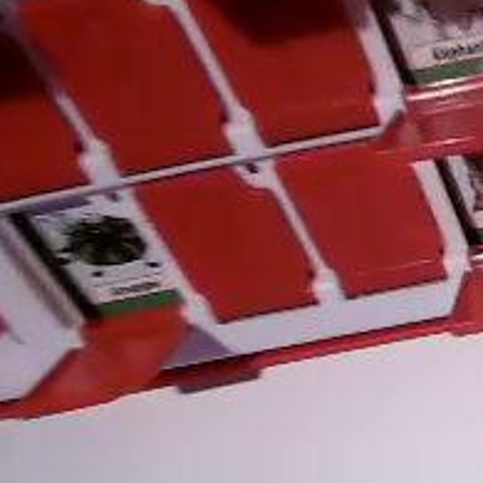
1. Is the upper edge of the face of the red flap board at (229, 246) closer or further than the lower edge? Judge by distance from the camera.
Closer
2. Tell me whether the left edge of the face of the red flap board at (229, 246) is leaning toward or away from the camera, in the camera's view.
Away from the camera
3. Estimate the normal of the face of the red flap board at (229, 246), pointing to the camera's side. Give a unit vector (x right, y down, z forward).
(-0.30, 0.51, -0.81)
